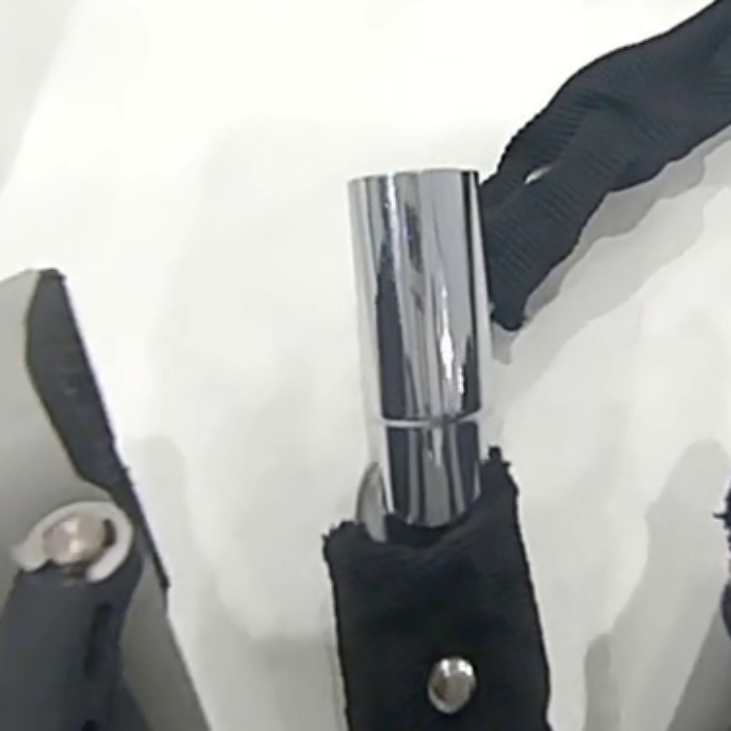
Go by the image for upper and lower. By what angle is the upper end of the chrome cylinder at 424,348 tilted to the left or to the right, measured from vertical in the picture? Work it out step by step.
Ends: upper 416,170; lower 432,526
Result: 3 degrees left.
